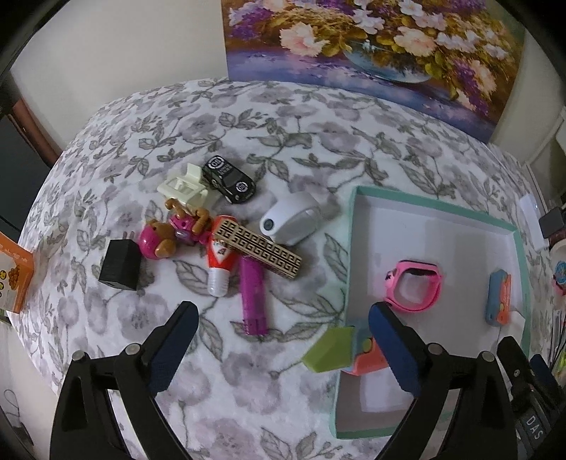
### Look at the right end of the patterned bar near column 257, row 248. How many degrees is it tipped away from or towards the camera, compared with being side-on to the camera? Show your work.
Ends: right column 298, row 271; left column 217, row 226
Axis, left to right (right, down, forward): x=0.87, y=0.49, z=0.09
Result: 2 deg away from the camera

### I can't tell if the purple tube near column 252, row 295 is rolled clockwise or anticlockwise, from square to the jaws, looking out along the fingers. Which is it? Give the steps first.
Ends: upper column 249, row 255; lower column 256, row 336
Axis, lower to upper (right, down, forward): x=-0.11, y=-0.90, z=0.43
Fingers: x=-0.02, y=-0.21, z=0.98
Result: Anticlockwise

